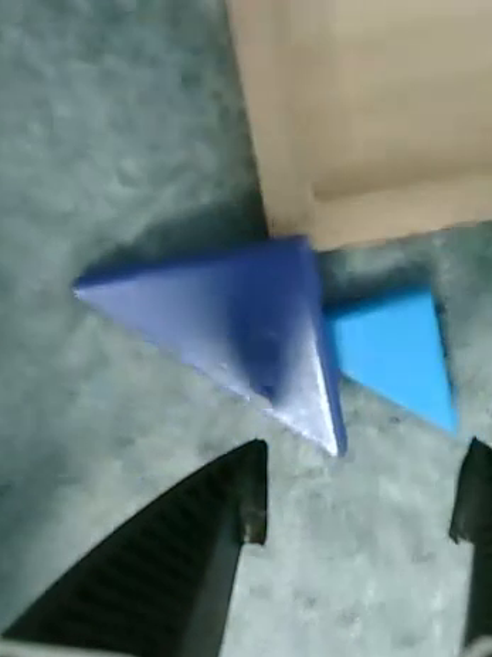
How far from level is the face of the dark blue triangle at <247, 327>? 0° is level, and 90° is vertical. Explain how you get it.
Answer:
Normal (right, down, forward): [-0.11, 0.40, -0.91]
Up: [0.03, 0.30, -0.95]
Result: 10°
